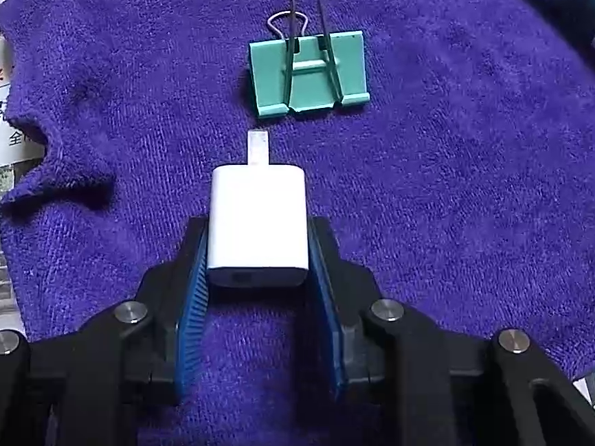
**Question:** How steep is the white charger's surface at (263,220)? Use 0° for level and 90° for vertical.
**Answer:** 1°

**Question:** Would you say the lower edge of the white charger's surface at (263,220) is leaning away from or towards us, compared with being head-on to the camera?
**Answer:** towards

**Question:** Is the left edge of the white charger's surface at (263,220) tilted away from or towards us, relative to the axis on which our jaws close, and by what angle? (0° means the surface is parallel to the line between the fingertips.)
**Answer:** away by 4°

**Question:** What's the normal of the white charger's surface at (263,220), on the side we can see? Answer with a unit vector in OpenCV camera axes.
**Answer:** x=0.03, y=-0.34, z=-0.94

